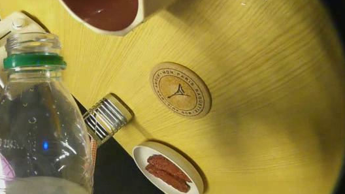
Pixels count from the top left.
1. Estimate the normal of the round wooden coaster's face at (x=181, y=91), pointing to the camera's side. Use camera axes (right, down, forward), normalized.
(-0.56, 0.58, -0.59)
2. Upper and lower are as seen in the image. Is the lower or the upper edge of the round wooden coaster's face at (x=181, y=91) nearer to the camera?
the upper edge
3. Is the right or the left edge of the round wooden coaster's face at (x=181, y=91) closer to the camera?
the right edge
